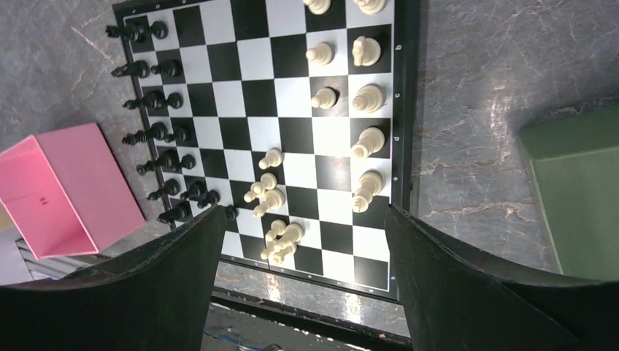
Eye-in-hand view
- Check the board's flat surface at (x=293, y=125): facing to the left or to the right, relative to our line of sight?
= to the left
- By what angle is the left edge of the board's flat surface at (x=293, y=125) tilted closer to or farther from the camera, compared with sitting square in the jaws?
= 24° farther from the camera
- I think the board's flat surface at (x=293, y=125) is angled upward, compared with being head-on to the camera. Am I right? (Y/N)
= N
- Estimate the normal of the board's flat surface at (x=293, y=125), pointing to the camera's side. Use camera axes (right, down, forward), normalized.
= [-0.41, 0.35, -0.84]
